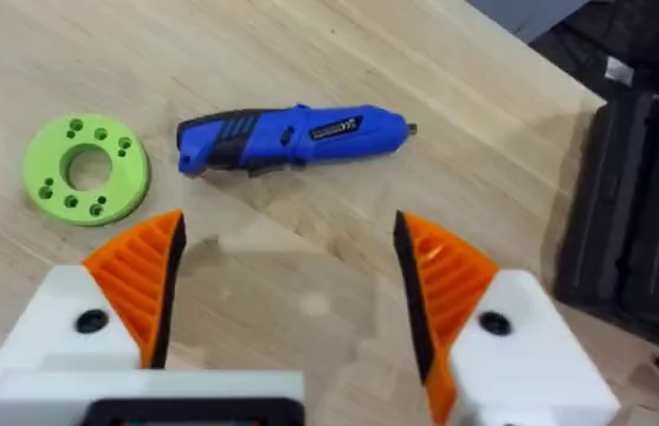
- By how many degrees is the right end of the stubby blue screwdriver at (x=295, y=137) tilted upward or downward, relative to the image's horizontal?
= up by 5 degrees
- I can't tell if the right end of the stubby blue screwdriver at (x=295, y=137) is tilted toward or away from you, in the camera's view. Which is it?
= away
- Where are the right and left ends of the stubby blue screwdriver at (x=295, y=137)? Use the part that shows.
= (x=415, y=127) and (x=176, y=148)
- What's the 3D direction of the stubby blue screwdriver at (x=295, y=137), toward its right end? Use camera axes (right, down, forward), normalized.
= (0.95, -0.12, 0.30)
